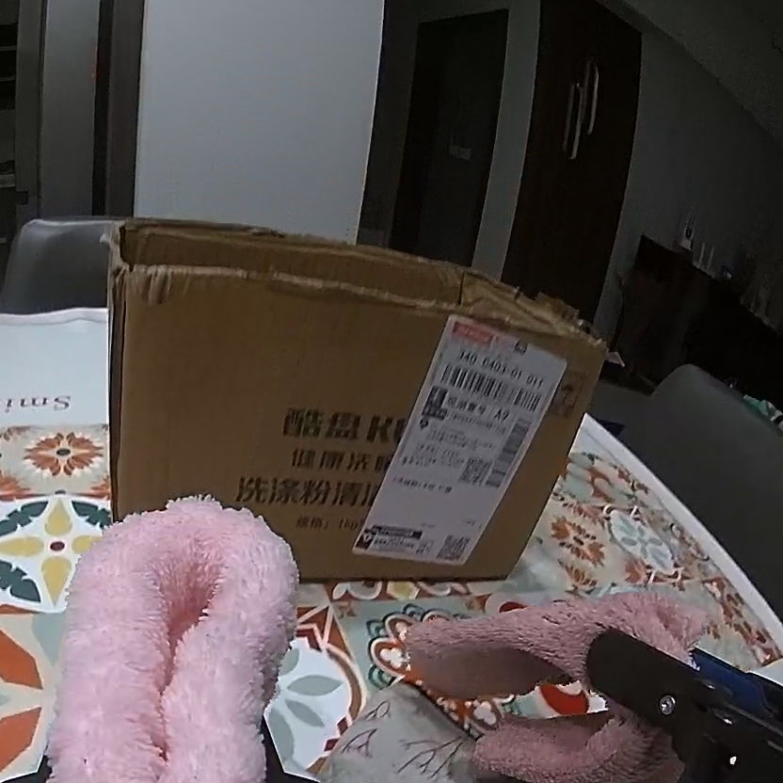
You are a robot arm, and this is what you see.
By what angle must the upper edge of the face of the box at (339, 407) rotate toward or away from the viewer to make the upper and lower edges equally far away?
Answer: Turn it away from the viewer by 27 degrees.
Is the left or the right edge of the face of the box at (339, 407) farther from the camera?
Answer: Right.
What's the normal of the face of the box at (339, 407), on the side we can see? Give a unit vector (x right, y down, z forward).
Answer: x=0.39, y=0.42, z=-0.82
